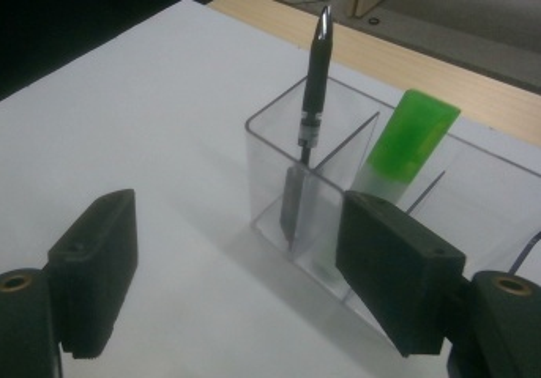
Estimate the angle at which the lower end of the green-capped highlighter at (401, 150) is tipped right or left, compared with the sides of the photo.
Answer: left by 34 degrees
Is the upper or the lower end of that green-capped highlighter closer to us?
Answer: the upper end
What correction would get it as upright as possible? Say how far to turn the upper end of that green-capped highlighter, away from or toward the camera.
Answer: turn it toward the camera by 28 degrees
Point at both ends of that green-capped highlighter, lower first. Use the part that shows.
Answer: (369, 197) and (436, 98)
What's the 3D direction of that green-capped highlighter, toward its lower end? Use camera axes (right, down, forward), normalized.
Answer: [-0.36, 0.79, 0.49]
